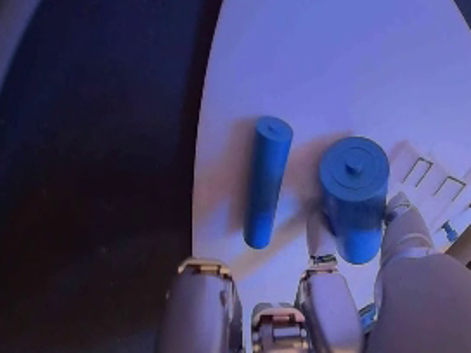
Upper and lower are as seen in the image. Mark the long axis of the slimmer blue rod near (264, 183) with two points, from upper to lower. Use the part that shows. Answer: (277, 118) and (255, 248)
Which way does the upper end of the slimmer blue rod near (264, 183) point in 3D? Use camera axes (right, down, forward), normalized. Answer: x=0.08, y=-0.80, z=-0.60
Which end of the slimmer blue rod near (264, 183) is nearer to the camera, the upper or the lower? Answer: upper
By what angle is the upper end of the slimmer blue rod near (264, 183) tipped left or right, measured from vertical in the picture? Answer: right by 10 deg
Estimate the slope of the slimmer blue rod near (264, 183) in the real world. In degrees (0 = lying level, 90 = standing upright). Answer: 0 deg
